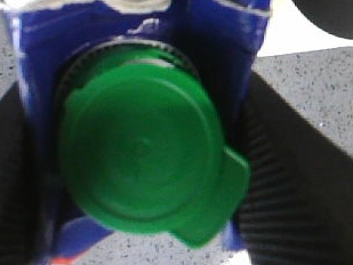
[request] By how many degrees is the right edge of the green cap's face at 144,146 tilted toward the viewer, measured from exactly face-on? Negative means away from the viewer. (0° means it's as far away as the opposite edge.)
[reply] -5
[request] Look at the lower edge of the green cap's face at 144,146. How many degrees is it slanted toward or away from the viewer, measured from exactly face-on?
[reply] 24 degrees away from the viewer
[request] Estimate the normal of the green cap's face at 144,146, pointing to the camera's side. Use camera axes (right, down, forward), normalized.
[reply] x=0.13, y=0.38, z=-0.92
